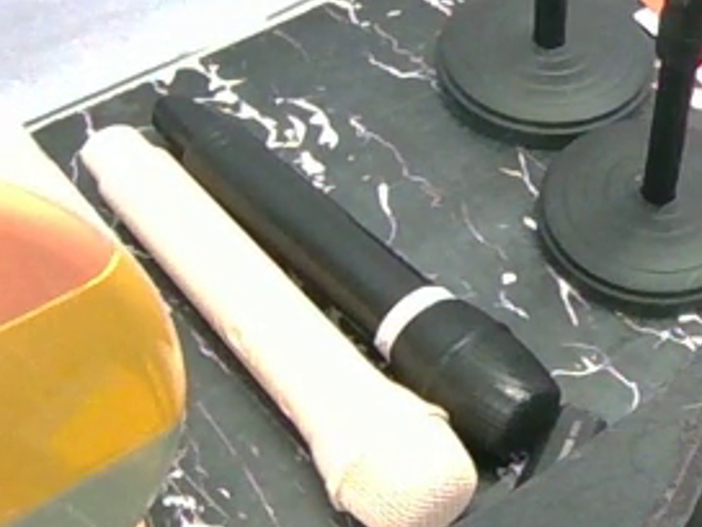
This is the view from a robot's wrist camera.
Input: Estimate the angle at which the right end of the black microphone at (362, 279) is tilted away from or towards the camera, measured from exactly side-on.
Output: towards by 35 deg
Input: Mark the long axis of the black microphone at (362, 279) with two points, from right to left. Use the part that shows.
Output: (545, 438) and (158, 101)
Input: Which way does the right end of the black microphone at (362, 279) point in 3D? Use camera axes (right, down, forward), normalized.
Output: (0.60, 0.57, -0.57)
